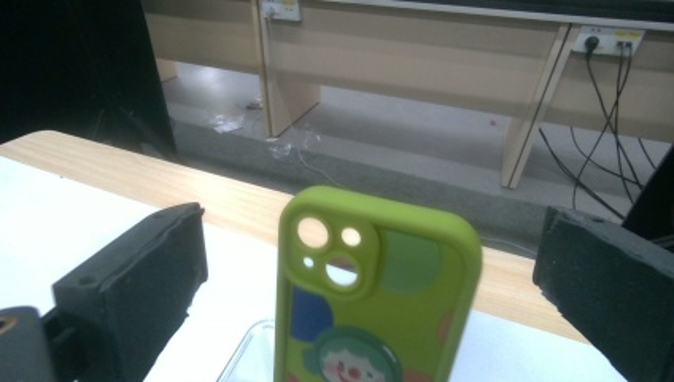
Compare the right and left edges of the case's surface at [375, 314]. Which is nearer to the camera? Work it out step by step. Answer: Normal (right, down, forward): [-0.30, 0.35, -0.89]
Result: Right
